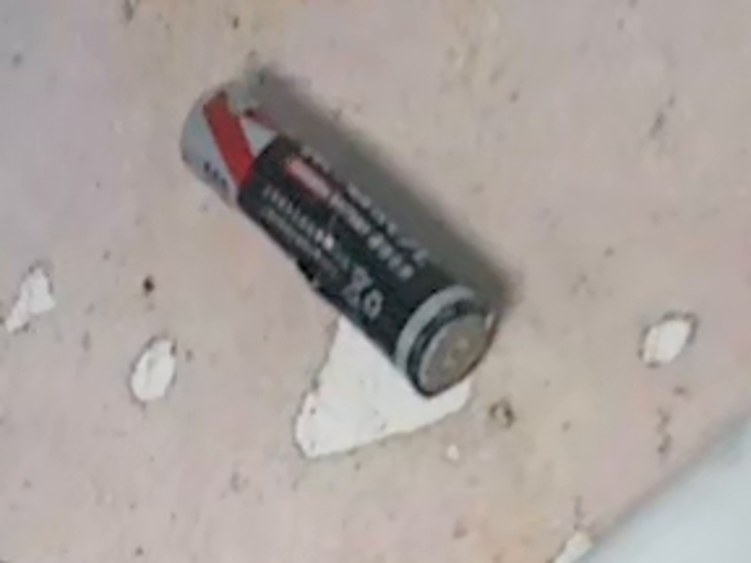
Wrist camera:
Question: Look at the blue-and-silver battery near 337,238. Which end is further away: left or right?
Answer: the left end

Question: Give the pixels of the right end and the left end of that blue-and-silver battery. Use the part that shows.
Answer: 475,365 and 196,108

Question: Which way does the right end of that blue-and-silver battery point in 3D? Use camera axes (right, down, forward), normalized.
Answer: [0.63, 0.53, -0.57]

